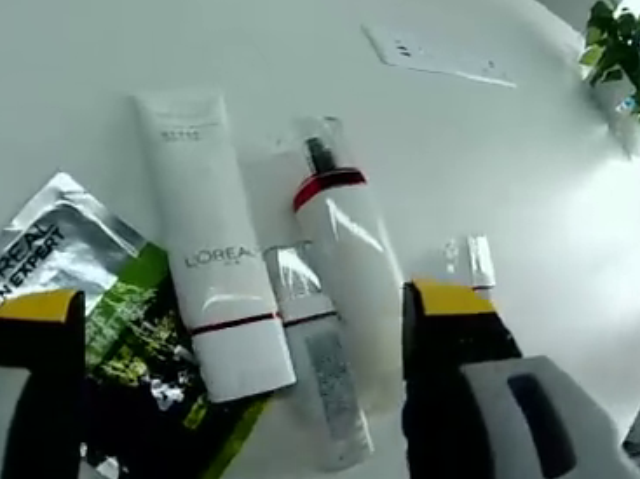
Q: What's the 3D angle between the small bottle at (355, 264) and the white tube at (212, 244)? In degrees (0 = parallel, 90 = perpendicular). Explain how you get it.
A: Ends: lower (389, 409); upper (312, 118)
Axis, upper to lower (right, down, forward): x=0.24, y=0.93, z=-0.27
Other ends: upper (183, 88); lower (248, 396)
Other axis, lower to upper: x=-0.33, y=-0.88, z=0.34
Result: 7°
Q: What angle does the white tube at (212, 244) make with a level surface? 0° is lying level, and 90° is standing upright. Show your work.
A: Ends: lower (248, 396); upper (183, 88)
Axis, upper to lower (right, down, forward): x=0.33, y=0.88, z=-0.34
Up: x=0.44, y=-0.35, z=-0.83
Result: 7°
